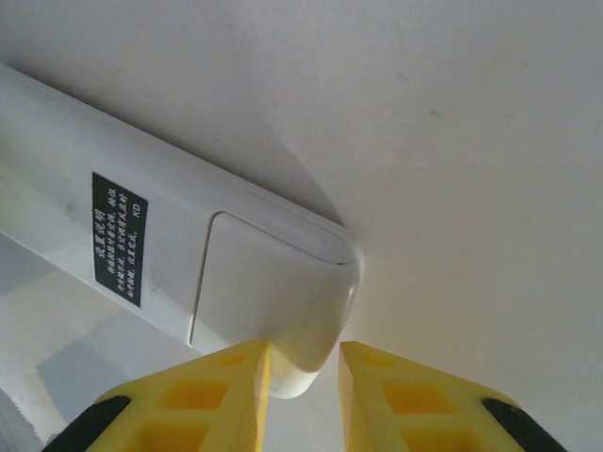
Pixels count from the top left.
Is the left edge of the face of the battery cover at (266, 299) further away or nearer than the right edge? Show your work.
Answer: Normal (right, down, forward): [-0.35, 0.38, -0.86]
Result: further away
